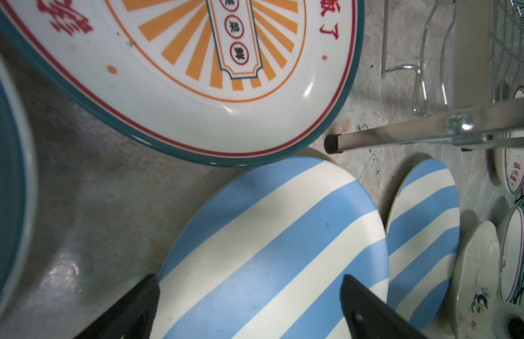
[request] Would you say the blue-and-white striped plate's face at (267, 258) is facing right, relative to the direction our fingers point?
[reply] Yes
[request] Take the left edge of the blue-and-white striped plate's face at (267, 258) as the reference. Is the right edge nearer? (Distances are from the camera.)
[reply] No
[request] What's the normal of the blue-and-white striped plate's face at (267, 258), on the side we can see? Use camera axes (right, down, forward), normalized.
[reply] [0.50, 0.05, -0.86]
